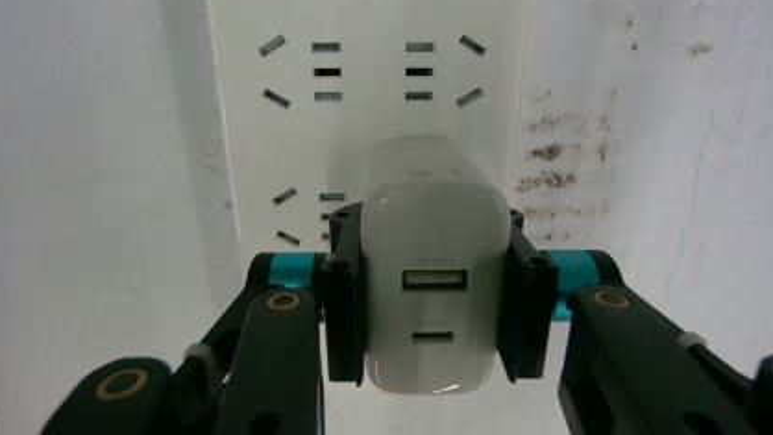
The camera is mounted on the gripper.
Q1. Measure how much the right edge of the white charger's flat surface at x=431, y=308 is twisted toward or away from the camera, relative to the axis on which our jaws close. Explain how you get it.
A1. Normal (right, down, forward): (0.05, 0.31, -0.95)
Line between the fingertips: (1.00, 0.01, 0.02)
Result: 2° away from the camera

